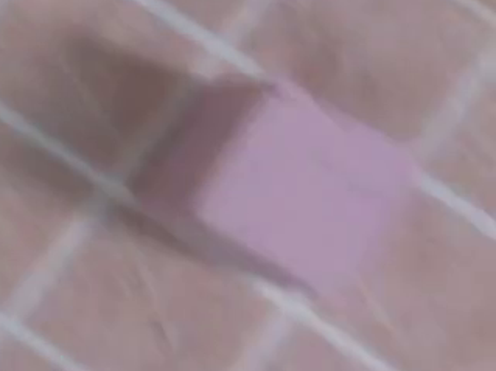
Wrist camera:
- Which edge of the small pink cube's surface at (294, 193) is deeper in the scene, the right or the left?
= right
